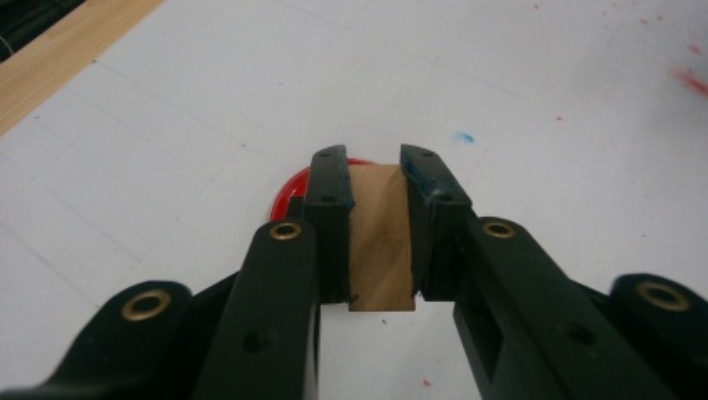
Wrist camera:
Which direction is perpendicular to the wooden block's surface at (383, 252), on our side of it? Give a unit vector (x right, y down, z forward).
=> x=-0.01, y=-0.33, z=-0.94
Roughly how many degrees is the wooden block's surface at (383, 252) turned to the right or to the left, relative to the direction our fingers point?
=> 1 degree to the left
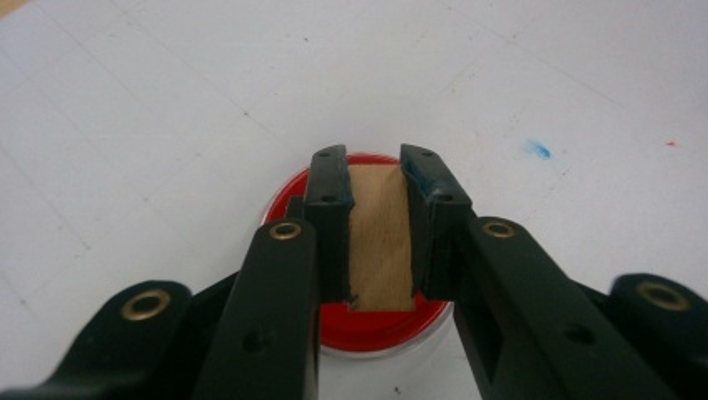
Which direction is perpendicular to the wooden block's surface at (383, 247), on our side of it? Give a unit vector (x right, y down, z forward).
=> x=0.01, y=-0.23, z=-0.97
